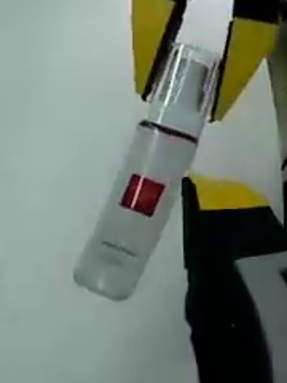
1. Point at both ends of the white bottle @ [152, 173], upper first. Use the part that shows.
[195, 47] and [98, 294]
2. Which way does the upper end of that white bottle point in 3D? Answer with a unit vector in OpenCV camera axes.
(0.35, -0.94, 0.01)
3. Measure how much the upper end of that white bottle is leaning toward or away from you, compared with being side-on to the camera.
away from me by 4°
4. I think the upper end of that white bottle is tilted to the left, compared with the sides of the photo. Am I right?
no
